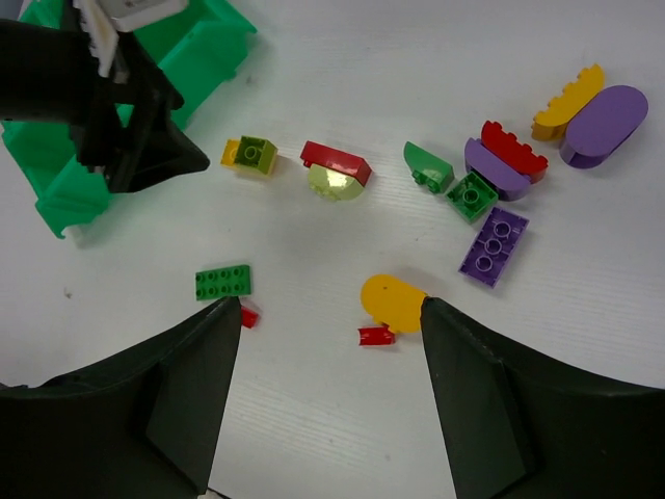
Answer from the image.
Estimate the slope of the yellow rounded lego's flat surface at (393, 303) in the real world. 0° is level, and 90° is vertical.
1°.
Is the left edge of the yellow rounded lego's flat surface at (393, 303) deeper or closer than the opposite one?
Deeper.
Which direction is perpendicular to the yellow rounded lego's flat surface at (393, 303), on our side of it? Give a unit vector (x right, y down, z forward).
x=-0.35, y=-0.15, z=-0.92
